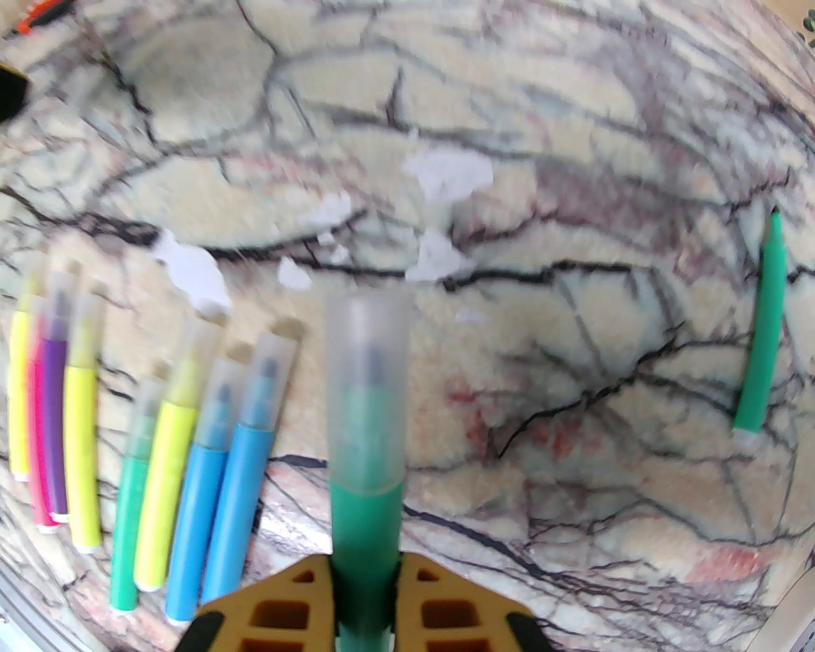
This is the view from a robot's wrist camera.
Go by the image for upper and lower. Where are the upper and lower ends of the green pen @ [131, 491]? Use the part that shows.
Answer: [156, 367] and [120, 613]
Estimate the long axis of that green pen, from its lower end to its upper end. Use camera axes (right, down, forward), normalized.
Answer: x=0.27, y=-0.95, z=0.13
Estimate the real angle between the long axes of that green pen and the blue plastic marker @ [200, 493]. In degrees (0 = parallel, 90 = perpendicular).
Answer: 1°
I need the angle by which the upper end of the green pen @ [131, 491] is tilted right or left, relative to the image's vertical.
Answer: 8° right
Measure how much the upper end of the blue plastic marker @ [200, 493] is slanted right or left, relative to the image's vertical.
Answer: 11° right
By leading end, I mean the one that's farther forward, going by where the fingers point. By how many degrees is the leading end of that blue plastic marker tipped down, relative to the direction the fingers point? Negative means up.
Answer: -58
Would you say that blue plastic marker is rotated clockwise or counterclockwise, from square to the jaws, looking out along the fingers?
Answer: Clockwise
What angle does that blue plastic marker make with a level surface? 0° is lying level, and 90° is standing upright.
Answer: 1°
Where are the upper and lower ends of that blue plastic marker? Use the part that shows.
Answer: [232, 358] and [179, 625]
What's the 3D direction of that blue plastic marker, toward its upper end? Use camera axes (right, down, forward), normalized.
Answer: x=0.27, y=-0.96, z=0.11
